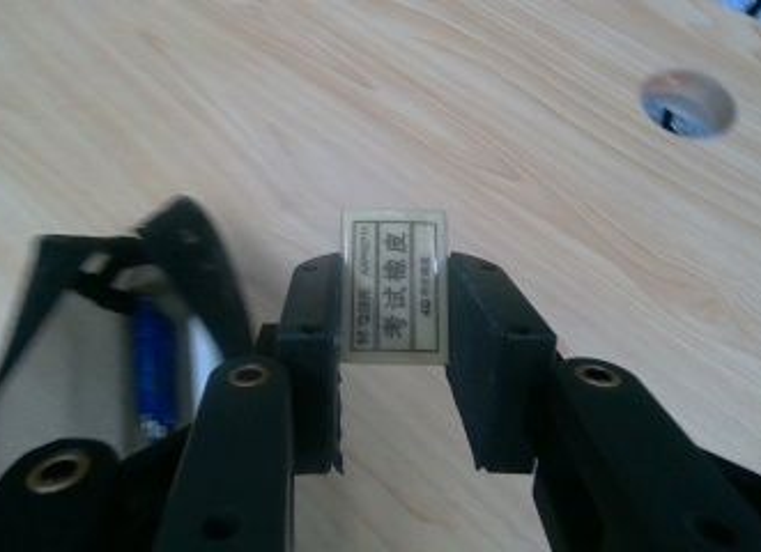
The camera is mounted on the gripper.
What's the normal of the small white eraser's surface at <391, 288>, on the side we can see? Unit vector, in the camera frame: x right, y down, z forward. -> x=0.07, y=-0.27, z=-0.96
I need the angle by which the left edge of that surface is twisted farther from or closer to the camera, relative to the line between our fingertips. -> 0°
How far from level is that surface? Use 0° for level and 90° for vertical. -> 9°
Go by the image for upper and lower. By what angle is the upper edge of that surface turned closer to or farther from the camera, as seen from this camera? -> 14° farther
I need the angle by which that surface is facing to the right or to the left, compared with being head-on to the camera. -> 5° right
